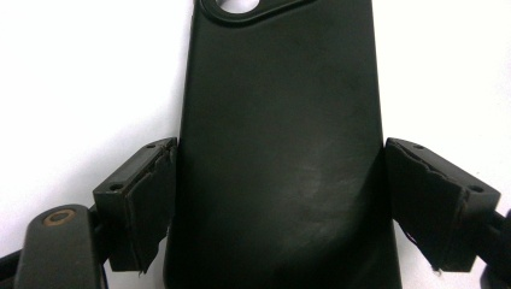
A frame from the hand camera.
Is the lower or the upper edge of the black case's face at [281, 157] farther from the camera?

The upper edge.

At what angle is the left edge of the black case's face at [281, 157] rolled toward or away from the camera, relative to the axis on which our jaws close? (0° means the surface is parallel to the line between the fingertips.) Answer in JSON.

{"direction": "none", "degrees": 0}

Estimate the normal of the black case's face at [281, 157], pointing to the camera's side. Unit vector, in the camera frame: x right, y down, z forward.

(0.01, -0.25, -0.97)

